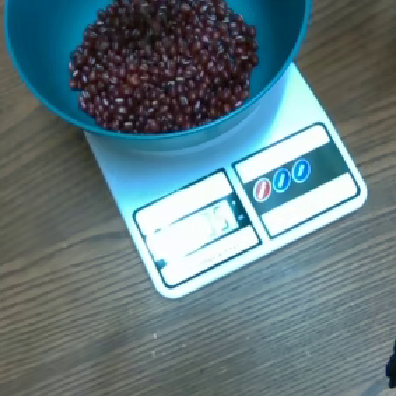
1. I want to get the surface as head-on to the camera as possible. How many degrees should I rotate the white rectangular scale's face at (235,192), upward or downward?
turn it 10 degrees down
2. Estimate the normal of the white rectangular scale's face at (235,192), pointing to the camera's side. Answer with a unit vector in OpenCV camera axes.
(0.00, -0.16, -0.99)
